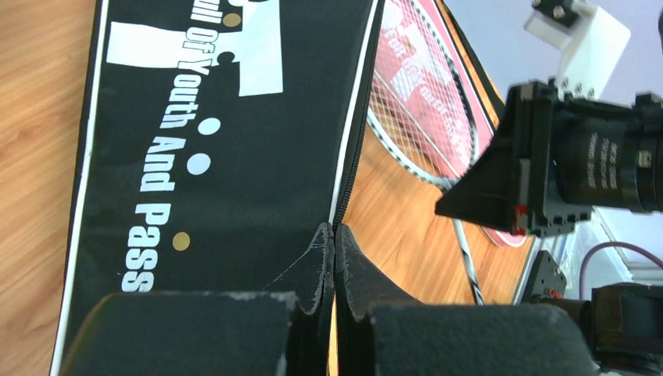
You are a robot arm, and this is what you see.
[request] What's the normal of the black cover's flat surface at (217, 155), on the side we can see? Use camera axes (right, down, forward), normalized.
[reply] (-0.20, -0.30, -0.93)
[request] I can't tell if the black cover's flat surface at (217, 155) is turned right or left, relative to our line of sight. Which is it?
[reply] Left.
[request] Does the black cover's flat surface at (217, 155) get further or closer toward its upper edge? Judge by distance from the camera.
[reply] Further.
